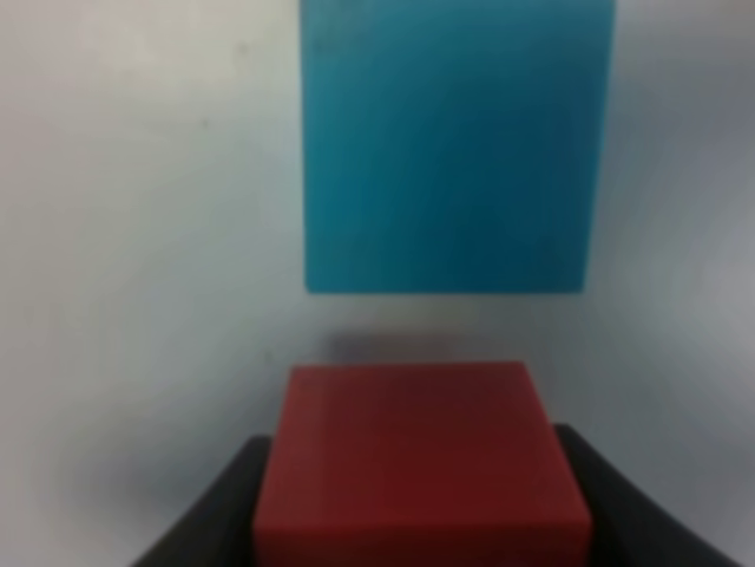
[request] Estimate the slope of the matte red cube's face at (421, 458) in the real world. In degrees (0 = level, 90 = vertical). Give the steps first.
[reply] Normal (right, down, forward): (0.01, -0.89, -0.45)
Up: (0.08, 0.32, -0.94)
Result: 82 degrees.
